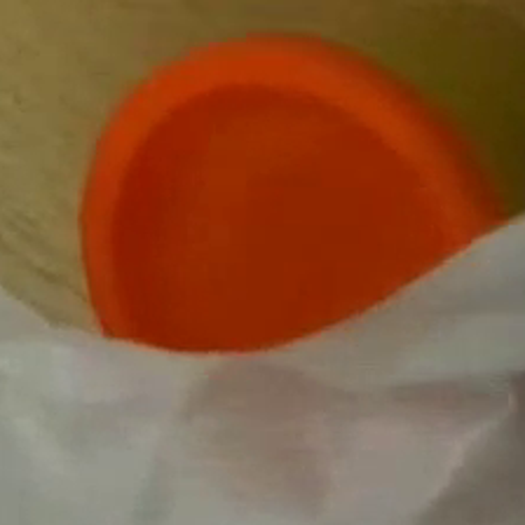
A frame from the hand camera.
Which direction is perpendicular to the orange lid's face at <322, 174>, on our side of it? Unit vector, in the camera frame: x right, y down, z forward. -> (-0.47, 0.53, -0.71)
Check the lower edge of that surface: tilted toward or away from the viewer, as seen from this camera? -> away
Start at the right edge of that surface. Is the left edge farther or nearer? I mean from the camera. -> farther
